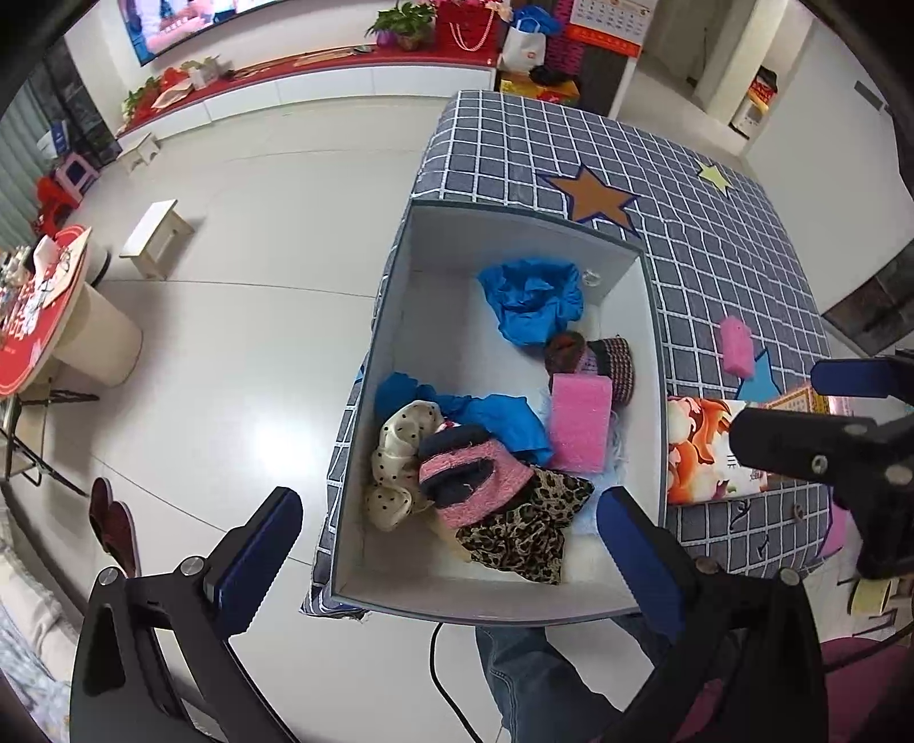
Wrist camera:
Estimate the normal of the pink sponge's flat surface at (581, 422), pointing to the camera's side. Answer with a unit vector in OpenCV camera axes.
[-0.17, 0.15, -0.97]
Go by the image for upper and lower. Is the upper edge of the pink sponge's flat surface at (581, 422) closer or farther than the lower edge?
Closer
